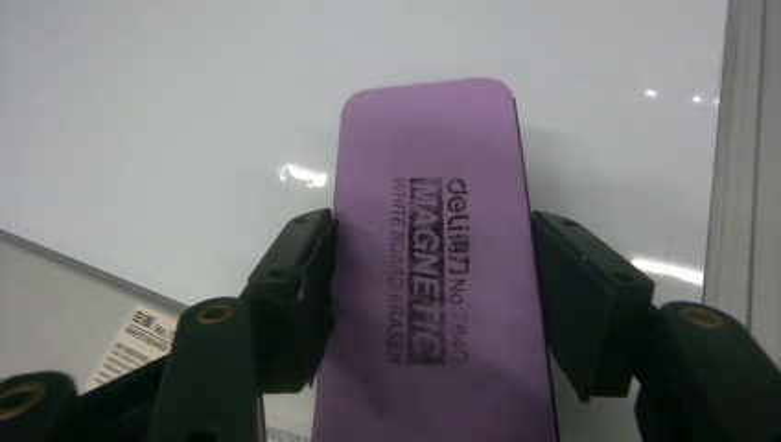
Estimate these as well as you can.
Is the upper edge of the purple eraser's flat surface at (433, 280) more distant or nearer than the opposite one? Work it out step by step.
Normal (right, down, forward): [-0.16, -0.34, -0.93]
Result: More distant
